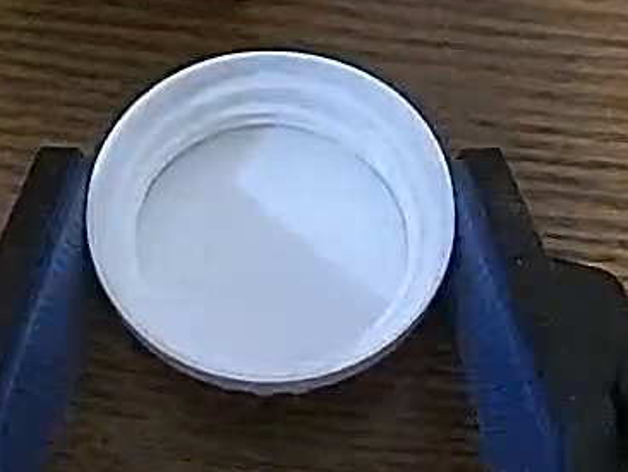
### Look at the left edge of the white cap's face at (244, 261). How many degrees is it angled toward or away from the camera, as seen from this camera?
4° away

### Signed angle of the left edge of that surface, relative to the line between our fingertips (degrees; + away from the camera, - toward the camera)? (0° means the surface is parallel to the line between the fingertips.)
2

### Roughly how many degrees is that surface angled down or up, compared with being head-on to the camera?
19° up

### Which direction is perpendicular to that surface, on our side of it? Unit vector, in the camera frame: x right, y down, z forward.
[0.00, -0.36, -0.93]

